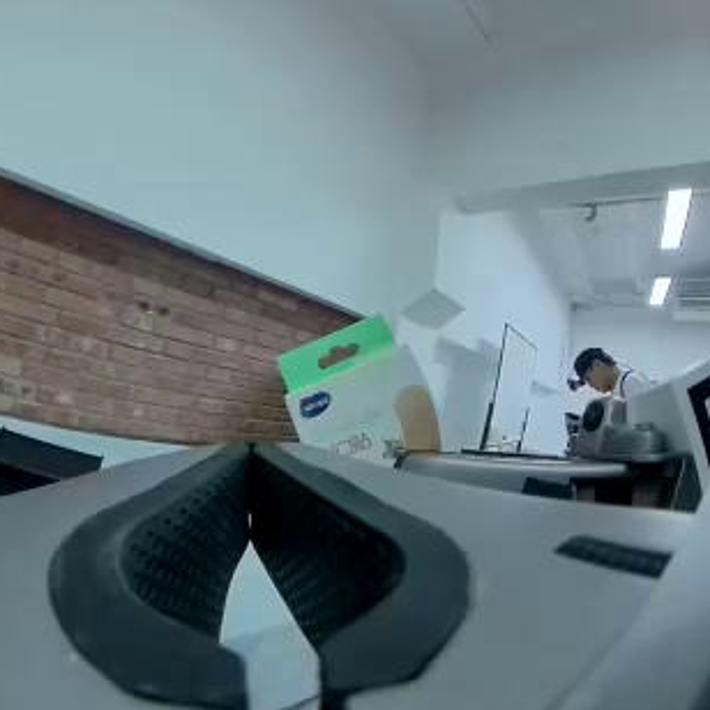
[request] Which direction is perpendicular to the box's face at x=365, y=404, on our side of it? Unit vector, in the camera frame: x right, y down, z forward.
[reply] [0.08, -0.19, -0.98]
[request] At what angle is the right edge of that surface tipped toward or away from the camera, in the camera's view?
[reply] 6 degrees away
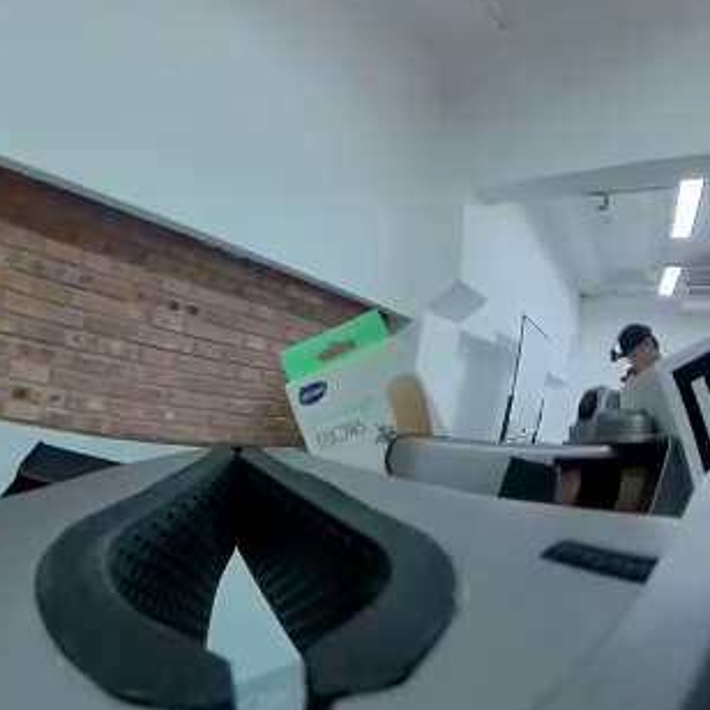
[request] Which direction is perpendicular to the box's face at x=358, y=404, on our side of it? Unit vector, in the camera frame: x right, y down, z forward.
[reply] [0.00, -0.24, -0.97]
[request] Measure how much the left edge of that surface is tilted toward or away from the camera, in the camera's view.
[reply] 1 degree toward
